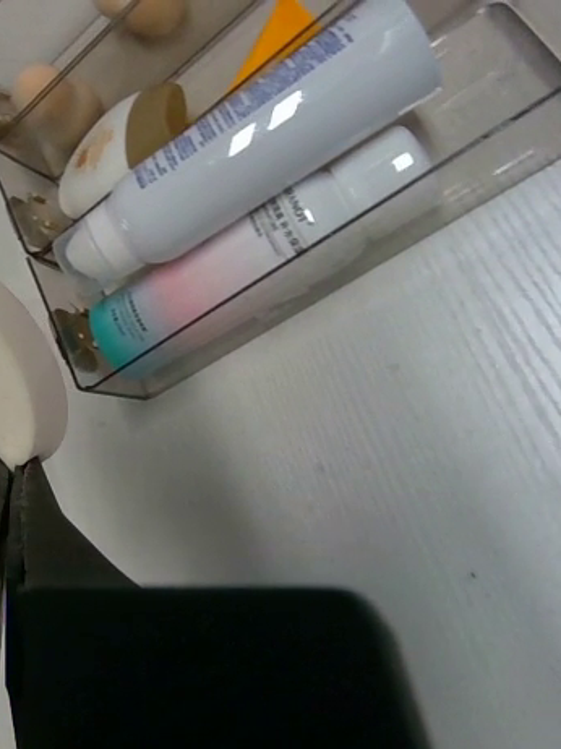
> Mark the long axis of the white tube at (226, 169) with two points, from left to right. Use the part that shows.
(66, 273) and (427, 37)
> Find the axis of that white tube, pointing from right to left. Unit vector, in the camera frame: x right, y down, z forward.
x=-0.88, y=0.45, z=0.13
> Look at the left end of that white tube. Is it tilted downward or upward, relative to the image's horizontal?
Down.
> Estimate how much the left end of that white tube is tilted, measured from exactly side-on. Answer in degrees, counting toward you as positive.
-3
